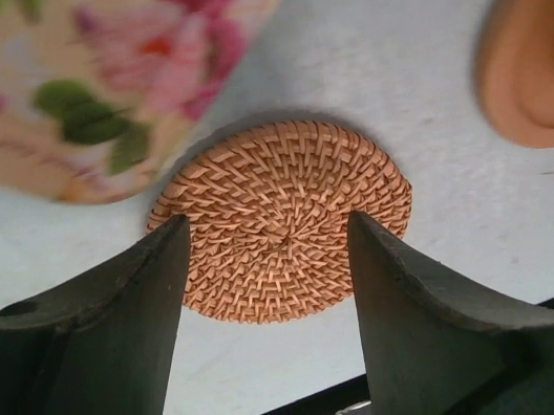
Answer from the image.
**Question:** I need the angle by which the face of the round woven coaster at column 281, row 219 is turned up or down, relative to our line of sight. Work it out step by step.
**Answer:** Normal (right, down, forward): x=0.23, y=0.63, z=-0.74
Result: Down by 42°

